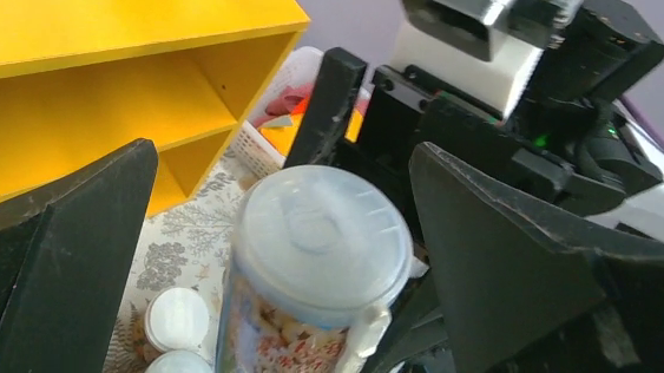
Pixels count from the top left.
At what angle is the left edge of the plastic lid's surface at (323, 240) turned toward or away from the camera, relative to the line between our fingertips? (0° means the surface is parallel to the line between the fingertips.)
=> toward by 8°
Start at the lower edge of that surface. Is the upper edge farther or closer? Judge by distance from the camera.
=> farther
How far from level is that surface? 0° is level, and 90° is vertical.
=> 21°
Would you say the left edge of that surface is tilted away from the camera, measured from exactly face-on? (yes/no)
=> no
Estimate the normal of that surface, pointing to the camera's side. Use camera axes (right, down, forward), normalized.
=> (0.21, -0.68, -0.70)
